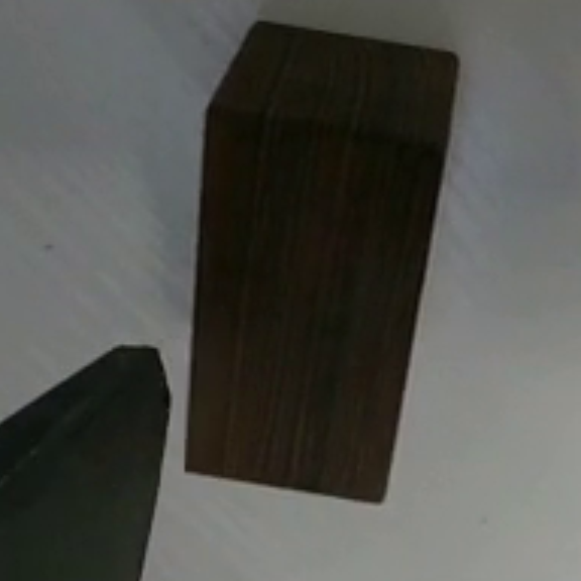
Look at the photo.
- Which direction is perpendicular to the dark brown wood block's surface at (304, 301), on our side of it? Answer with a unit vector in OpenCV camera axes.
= [-0.17, 0.53, -0.83]
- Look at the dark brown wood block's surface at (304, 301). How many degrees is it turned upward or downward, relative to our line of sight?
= downward by 33 degrees
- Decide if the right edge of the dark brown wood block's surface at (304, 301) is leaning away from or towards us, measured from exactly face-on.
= towards us
